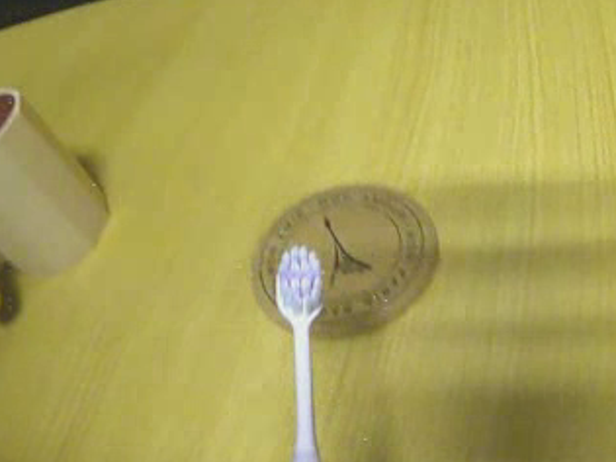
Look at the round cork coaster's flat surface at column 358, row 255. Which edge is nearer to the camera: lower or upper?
lower

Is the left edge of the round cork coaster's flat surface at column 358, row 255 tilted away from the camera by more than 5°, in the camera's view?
yes

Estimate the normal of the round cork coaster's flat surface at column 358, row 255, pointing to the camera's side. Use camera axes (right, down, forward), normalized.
x=-0.31, y=-0.58, z=-0.75

